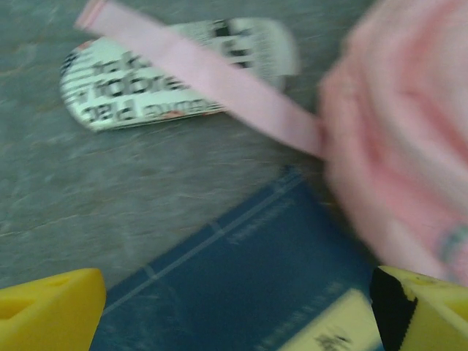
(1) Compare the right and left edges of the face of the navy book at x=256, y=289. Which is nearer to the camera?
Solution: Left
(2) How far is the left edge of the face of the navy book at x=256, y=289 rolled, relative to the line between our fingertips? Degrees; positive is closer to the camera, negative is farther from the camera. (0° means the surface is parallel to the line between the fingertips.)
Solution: 5
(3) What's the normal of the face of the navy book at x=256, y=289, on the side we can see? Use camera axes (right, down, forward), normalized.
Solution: (0.07, -0.30, -0.95)
